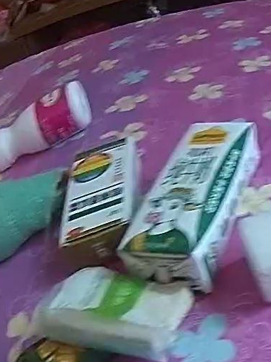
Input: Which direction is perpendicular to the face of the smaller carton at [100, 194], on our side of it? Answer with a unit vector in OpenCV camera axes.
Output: (-0.30, -0.78, -0.55)
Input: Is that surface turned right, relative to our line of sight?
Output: nope
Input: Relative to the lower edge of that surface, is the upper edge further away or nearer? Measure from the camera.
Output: further away
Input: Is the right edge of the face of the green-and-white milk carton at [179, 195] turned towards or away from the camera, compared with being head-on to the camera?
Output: towards
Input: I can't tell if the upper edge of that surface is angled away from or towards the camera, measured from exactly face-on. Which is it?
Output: away
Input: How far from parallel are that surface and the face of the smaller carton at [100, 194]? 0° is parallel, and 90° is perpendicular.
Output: 3 degrees
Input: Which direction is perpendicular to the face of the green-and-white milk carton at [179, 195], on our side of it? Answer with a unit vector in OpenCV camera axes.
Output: (-0.35, -0.77, -0.54)
